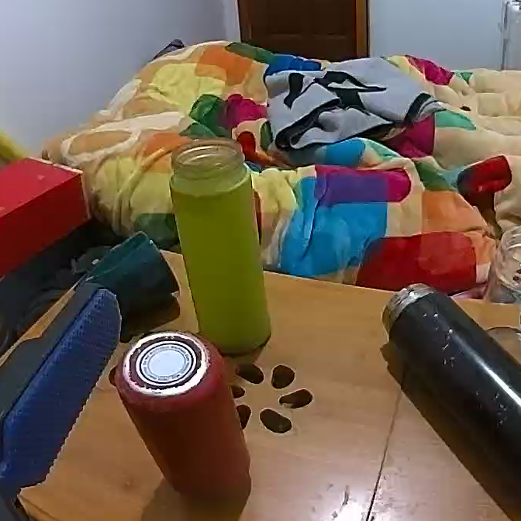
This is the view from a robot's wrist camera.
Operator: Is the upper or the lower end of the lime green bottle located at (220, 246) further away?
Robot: The lower end
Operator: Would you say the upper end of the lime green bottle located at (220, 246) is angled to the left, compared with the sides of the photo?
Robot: Yep
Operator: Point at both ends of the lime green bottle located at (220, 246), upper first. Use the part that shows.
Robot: (202, 140) and (241, 352)
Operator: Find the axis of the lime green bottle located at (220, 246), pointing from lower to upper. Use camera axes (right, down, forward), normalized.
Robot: [-0.11, -0.82, -0.56]
